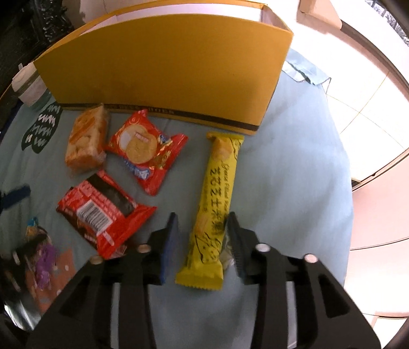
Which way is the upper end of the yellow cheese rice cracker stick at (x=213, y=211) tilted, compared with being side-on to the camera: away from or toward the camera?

away

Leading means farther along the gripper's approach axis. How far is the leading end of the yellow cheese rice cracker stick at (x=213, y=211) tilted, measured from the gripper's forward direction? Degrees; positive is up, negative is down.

54

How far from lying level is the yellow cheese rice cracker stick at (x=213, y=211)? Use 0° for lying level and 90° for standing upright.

2 degrees

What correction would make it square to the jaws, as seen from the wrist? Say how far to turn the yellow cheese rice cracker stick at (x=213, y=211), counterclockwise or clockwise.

turn it 14 degrees counterclockwise

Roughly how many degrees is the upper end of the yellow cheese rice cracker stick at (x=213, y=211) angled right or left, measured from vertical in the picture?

11 degrees right

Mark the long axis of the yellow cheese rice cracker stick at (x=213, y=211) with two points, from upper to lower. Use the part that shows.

(x=227, y=132) and (x=196, y=288)

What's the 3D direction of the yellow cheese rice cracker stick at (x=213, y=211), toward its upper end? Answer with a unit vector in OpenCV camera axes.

(0.20, -0.91, 0.37)

